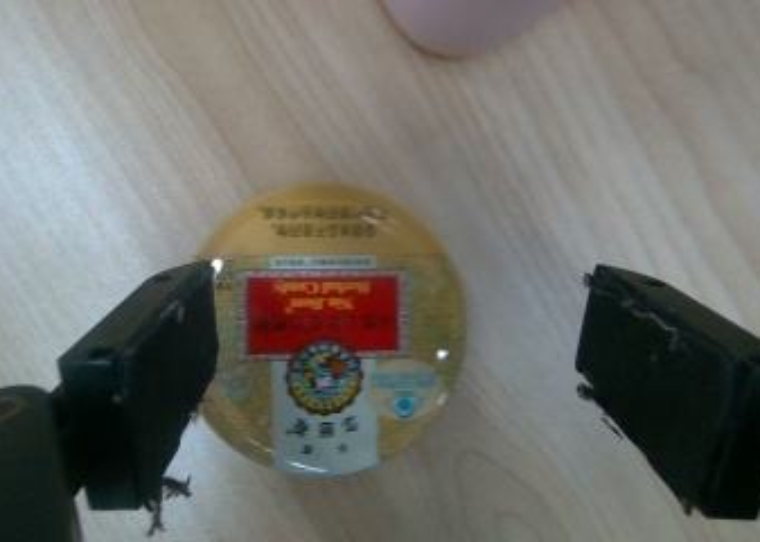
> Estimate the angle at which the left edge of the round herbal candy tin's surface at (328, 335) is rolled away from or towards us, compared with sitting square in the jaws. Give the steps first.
Normal (right, down, forward): (0.16, -0.03, -0.99)
Line between the fingertips: (1.00, 0.01, 0.07)
Result: towards by 5 degrees
